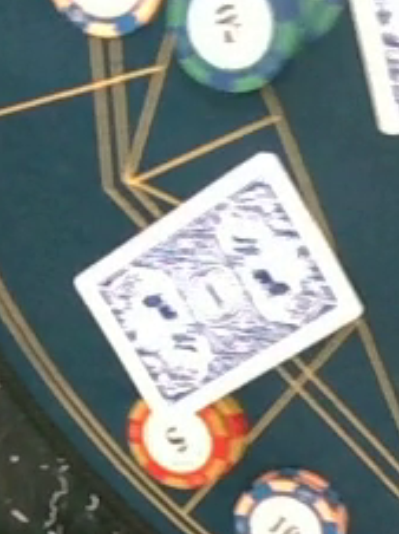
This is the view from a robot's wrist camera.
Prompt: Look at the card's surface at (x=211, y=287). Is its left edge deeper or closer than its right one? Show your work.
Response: Normal (right, down, forward): [-0.38, 0.07, -0.92]
Result: deeper

